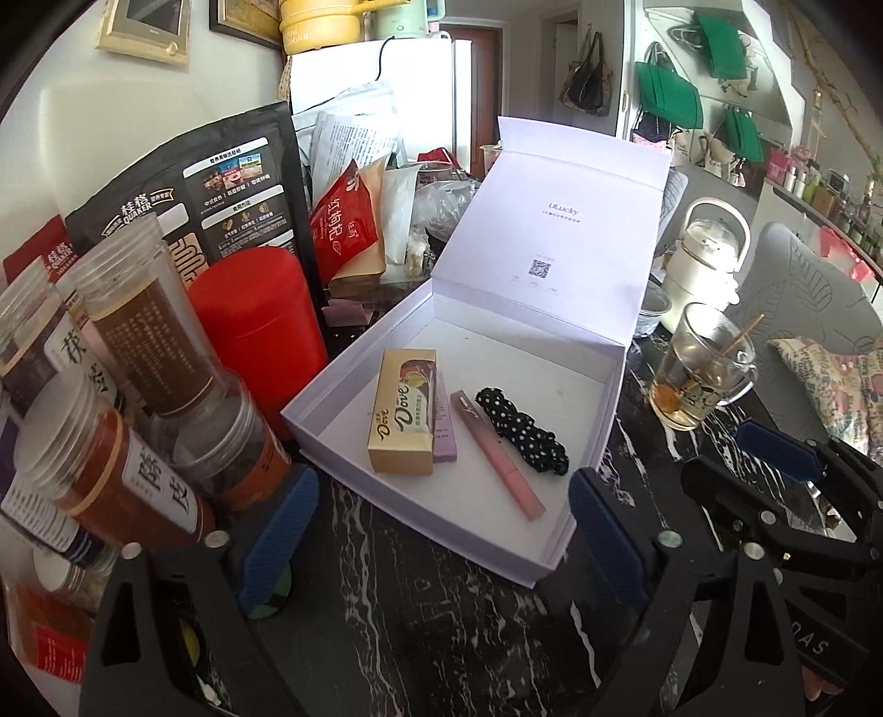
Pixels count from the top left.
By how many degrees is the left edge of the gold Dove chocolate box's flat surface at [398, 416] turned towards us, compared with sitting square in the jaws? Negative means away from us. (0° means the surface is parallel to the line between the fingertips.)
3
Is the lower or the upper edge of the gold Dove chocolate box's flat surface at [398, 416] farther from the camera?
upper
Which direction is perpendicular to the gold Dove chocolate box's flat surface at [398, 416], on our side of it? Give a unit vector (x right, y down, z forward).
x=0.07, y=-0.69, z=-0.72
